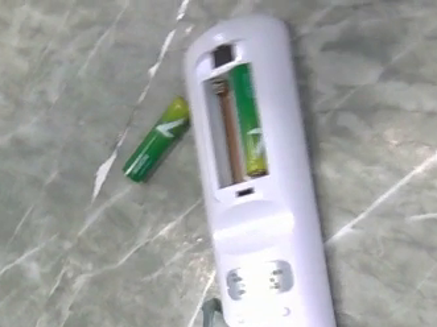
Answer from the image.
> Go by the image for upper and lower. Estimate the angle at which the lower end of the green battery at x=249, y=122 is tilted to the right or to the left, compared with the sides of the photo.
10° right
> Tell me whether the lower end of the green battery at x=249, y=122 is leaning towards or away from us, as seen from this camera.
Towards
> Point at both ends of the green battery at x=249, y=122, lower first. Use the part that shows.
x=258, y=176 and x=239, y=65
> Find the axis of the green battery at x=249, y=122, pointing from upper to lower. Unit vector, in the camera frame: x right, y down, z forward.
[0.16, 0.93, -0.32]
